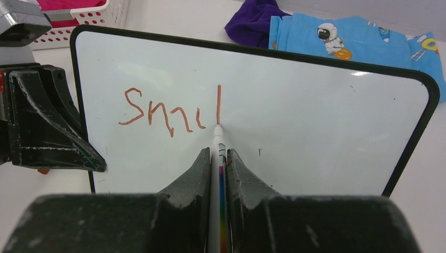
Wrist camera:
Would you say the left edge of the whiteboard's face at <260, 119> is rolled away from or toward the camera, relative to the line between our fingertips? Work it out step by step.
Normal (right, down, forward): x=-0.34, y=0.31, z=-0.89
Line between the fingertips: x=1.00, y=0.00, z=0.00
Result: away
